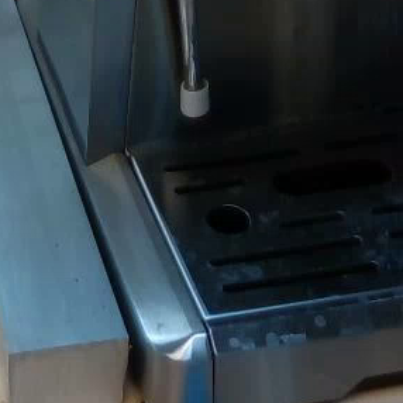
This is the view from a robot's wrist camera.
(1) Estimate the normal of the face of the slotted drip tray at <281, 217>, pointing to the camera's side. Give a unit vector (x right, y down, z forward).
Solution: (0.15, -0.74, -0.66)
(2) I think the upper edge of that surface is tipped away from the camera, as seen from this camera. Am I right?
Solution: yes
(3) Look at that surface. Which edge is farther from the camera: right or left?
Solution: the right edge
